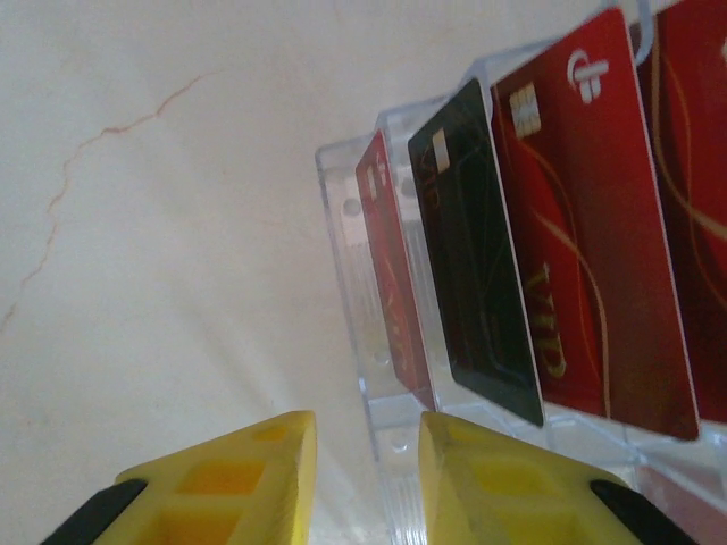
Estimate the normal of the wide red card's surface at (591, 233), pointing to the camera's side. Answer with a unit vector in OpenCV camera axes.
[-0.90, 0.19, -0.39]
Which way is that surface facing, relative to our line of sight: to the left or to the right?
to the left
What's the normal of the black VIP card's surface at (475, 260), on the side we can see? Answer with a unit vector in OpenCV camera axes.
[-0.96, 0.20, -0.18]
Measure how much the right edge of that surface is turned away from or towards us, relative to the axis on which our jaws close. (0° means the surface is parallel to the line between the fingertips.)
towards us by 74 deg
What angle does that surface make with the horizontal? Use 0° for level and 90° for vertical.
73 deg
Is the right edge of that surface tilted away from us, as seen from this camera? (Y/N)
N
